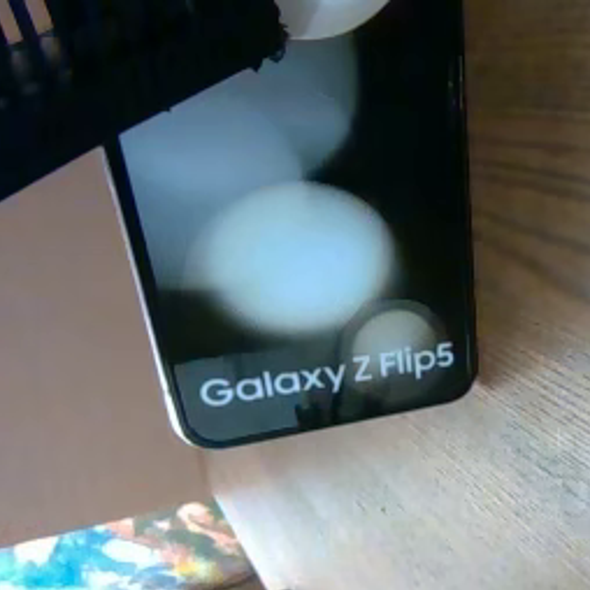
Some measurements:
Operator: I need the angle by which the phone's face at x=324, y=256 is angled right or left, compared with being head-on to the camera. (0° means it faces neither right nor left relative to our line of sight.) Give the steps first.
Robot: Normal (right, down, forward): (0.02, 0.31, -0.95)
Result: right by 3°
